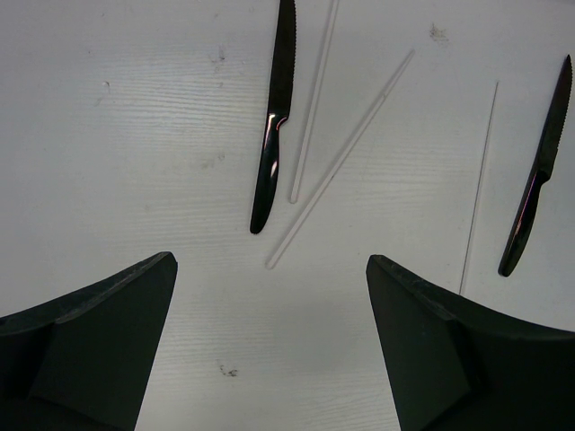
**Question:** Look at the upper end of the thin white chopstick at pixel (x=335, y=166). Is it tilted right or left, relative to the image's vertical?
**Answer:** right

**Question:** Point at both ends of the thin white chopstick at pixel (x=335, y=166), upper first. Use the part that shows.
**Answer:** (x=413, y=50) and (x=268, y=268)

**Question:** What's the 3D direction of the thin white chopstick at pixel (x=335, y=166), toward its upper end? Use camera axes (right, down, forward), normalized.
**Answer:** x=0.55, y=-0.83, z=0.03

